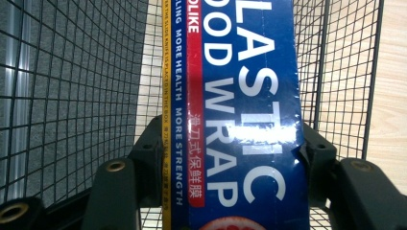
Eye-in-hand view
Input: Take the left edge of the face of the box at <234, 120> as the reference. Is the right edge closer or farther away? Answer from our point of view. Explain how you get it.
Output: Normal (right, down, forward): (0.08, -0.09, -0.99)
Result: farther away
